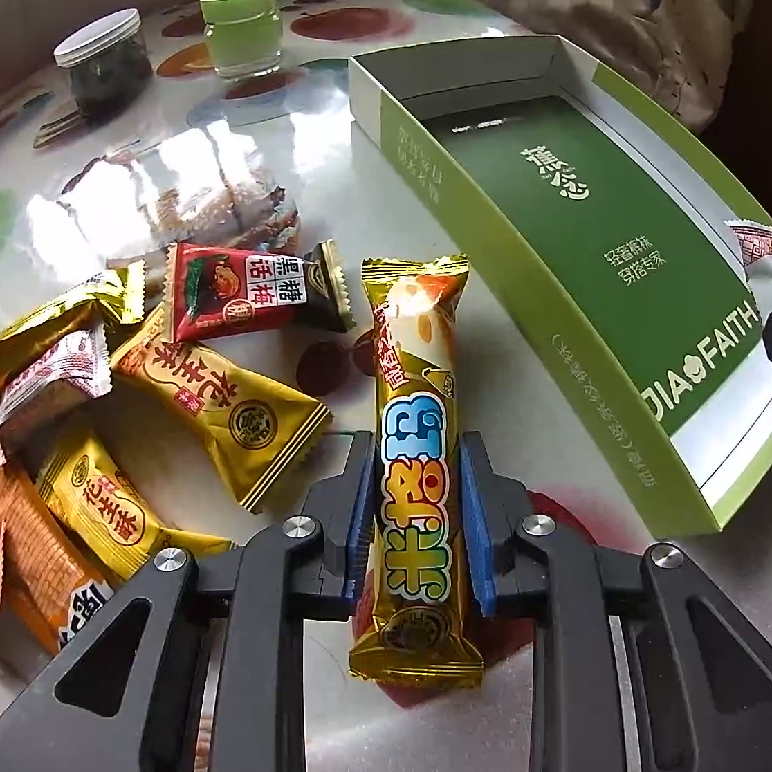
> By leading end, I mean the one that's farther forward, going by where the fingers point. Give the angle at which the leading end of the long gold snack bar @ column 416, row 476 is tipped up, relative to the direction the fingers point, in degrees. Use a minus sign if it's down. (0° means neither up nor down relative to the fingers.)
48
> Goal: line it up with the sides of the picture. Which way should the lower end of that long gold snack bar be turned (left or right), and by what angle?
Turn it 1 degree left.
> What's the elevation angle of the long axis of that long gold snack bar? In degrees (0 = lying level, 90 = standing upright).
0 degrees.
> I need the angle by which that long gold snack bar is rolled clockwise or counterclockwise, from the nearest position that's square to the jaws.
1 degree counterclockwise.
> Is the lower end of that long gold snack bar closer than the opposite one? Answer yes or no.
Yes.
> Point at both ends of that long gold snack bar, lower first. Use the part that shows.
column 419, row 693 and column 414, row 254
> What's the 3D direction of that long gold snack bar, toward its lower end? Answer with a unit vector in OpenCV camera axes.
[-0.02, 0.94, -0.35]
